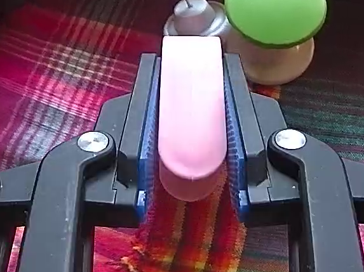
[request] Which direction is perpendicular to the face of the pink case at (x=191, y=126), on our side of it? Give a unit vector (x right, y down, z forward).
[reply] (-0.14, -0.24, -0.96)
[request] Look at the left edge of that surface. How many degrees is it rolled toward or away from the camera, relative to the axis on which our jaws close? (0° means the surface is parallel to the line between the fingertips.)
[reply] 8° away
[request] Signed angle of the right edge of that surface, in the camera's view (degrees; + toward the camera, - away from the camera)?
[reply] 7
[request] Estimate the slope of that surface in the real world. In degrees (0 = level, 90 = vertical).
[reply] 2°
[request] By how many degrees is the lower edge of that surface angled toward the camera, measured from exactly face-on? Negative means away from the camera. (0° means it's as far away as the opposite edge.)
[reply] 16
